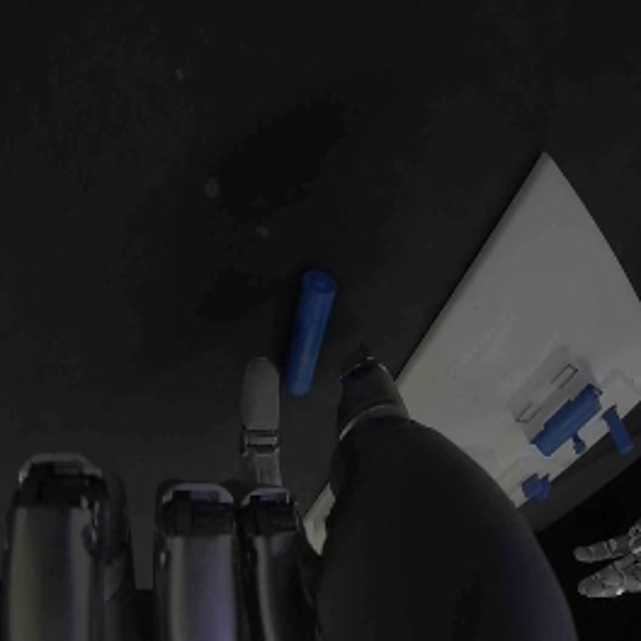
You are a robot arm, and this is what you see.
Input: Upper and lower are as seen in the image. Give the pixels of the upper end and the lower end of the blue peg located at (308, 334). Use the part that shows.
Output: (322, 272) and (294, 395)
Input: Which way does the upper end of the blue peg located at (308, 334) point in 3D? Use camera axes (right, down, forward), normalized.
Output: (0.25, -0.81, -0.53)
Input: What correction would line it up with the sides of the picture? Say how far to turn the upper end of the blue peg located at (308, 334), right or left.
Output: Turn it 13 degrees left.
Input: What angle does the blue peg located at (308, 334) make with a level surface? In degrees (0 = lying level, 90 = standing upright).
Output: 3 degrees.
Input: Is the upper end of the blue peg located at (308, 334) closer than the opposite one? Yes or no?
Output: Yes.
